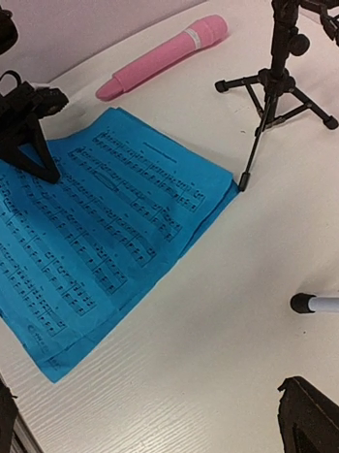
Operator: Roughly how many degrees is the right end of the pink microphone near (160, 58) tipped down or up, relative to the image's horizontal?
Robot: 31° up
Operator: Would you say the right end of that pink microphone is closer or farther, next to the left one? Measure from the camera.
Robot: farther
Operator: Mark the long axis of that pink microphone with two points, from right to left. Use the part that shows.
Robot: (225, 21) and (98, 98)
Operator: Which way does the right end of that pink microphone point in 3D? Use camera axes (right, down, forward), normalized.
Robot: [0.79, -0.60, 0.10]
